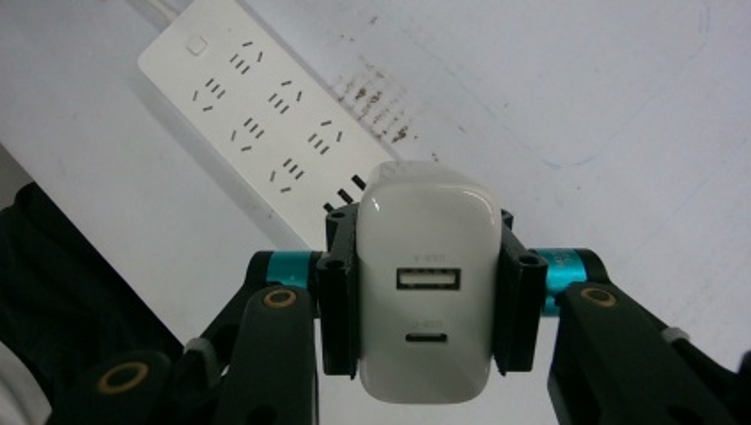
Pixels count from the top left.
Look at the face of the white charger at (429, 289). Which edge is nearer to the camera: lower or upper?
The upper edge
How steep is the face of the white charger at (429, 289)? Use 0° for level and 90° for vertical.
15°
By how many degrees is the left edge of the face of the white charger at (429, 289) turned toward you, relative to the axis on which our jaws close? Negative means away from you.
0
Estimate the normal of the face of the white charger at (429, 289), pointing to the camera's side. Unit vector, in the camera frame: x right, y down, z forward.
(0.00, 0.22, -0.98)
